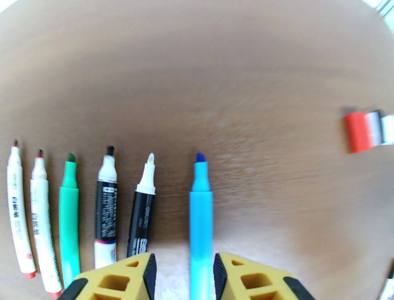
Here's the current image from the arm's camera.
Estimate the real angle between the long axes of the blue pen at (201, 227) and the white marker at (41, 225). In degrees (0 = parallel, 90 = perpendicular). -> 4 degrees
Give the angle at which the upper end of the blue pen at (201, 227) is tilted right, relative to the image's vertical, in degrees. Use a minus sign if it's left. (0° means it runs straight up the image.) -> 0
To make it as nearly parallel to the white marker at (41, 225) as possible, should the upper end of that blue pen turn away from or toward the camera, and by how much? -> turn it away from the camera by 1 degree
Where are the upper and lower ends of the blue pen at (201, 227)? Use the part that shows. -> (200, 152) and (200, 299)
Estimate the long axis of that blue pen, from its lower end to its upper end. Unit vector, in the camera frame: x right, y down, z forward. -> x=-0.01, y=-0.98, z=0.18
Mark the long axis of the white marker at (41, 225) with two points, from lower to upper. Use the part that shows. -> (56, 297) and (39, 149)
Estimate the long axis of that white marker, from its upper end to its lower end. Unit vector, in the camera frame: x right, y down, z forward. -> x=0.08, y=0.98, z=-0.20
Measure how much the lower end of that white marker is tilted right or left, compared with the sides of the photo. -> right by 7 degrees
